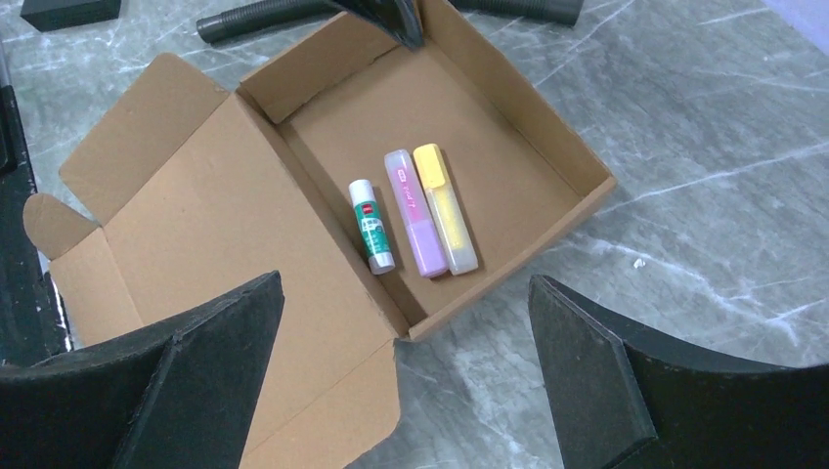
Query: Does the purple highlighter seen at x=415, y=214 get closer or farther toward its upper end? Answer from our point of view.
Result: farther
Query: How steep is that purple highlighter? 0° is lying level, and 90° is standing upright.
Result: 1°
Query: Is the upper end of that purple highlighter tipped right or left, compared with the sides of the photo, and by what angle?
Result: left by 19°
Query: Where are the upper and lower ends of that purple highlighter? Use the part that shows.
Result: x=393, y=151 and x=436, y=276
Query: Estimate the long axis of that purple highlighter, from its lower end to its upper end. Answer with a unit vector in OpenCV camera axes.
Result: [-0.30, -0.89, 0.36]
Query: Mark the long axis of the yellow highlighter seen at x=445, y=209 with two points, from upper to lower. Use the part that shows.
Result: x=423, y=145 and x=466, y=272
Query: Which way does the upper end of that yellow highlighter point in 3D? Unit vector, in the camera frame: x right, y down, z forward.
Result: [-0.28, -0.91, 0.30]
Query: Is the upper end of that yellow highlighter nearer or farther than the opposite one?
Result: farther
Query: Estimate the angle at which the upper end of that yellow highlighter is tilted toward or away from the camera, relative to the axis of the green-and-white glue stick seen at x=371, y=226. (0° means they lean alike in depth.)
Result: toward the camera by 1°
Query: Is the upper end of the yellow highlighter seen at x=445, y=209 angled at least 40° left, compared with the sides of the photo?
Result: no
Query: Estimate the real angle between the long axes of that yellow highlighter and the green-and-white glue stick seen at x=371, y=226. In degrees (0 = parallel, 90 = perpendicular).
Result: 2°
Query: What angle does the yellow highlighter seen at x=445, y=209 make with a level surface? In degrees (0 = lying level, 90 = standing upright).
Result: 2°
